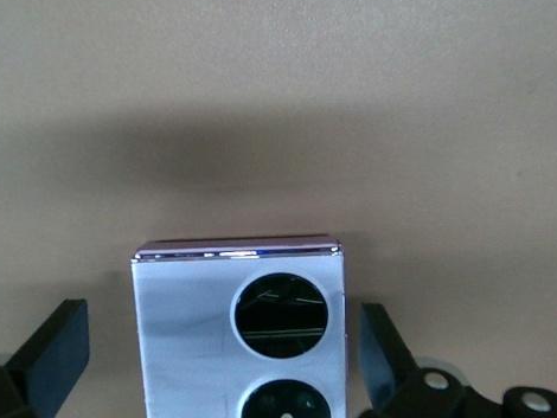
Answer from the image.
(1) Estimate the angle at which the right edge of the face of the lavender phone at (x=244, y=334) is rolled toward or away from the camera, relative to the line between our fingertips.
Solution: toward the camera by 1 deg
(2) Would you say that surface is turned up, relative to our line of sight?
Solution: nope
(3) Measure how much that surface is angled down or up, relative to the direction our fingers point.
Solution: down by 2 deg
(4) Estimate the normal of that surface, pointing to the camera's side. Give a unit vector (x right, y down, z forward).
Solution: [0.03, 0.28, -0.96]
